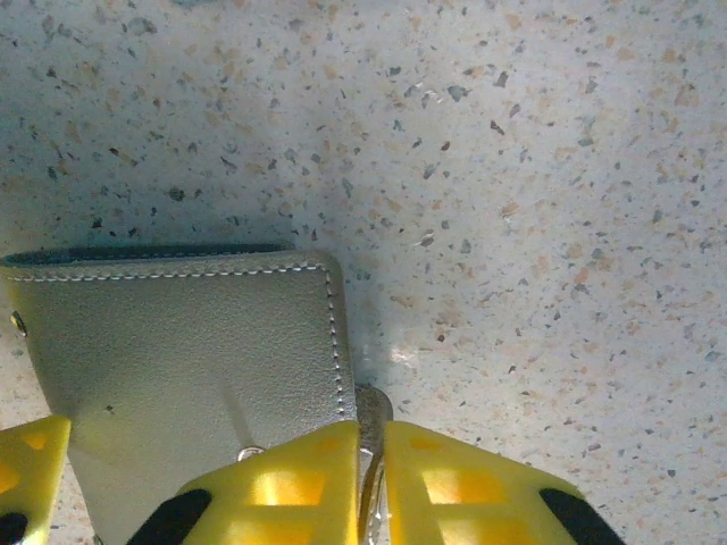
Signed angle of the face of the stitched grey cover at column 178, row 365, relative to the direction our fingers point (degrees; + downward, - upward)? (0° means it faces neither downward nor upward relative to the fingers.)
-7
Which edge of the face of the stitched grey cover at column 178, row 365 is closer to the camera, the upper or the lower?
Upper
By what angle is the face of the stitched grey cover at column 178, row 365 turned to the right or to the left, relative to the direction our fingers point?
3° left
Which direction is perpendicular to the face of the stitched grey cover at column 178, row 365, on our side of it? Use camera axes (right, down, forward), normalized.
(-0.07, 0.32, -0.95)
